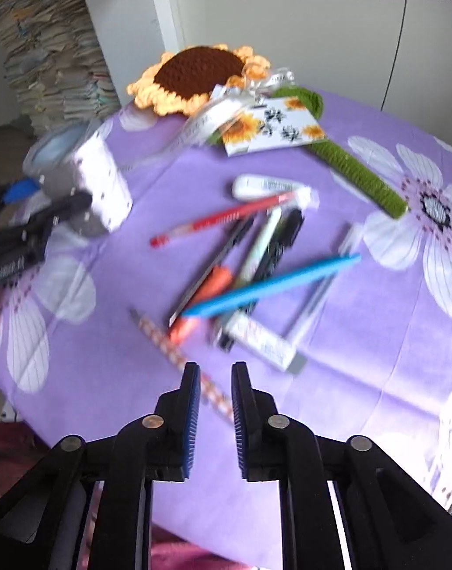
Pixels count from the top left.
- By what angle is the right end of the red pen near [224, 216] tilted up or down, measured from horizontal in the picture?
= 18 deg up.
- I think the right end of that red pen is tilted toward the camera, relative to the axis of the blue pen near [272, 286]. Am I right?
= Yes.
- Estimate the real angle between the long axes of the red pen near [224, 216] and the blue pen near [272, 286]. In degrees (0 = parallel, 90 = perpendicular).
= 11 deg.
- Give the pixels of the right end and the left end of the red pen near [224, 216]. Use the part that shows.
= [300, 194] and [150, 243]
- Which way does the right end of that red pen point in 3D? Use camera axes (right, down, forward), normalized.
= [0.95, -0.30, -0.08]
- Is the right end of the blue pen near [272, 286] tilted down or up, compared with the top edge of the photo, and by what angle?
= 19 deg up.
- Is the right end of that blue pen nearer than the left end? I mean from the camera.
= No.
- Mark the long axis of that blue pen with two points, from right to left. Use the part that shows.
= [360, 256] and [182, 316]
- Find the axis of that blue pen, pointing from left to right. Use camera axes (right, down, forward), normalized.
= [0.94, -0.31, 0.11]
